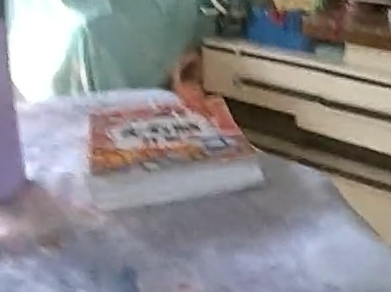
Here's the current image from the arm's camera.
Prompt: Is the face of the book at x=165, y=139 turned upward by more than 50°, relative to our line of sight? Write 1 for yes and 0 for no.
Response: 1

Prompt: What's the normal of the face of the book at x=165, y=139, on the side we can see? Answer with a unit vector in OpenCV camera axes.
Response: x=-0.03, y=-0.91, z=-0.40

